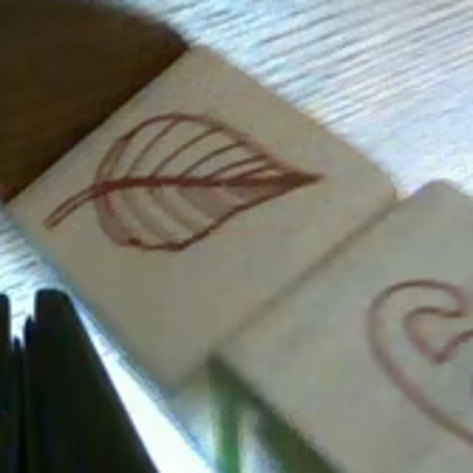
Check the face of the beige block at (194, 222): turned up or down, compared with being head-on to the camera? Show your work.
Normal (right, down, forward): x=-0.19, y=-0.55, z=-0.82
Result: Up.

